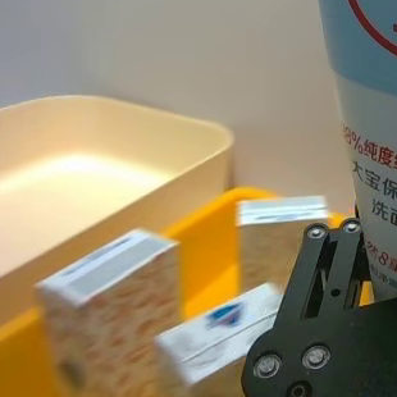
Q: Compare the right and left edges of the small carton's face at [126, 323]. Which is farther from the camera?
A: the right edge
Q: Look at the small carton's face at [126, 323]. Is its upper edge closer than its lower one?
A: yes
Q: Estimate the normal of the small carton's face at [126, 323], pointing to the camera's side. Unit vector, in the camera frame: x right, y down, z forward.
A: [0.73, 0.25, -0.64]
